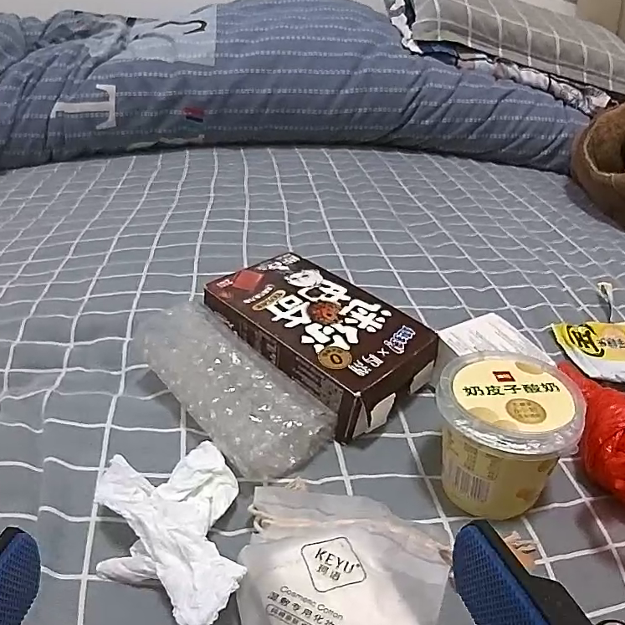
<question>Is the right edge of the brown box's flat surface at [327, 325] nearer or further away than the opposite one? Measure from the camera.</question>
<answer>Further away</answer>
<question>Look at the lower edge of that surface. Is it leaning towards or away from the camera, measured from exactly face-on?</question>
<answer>Towards</answer>
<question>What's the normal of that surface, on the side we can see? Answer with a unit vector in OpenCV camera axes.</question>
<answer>[0.07, -0.81, -0.58]</answer>
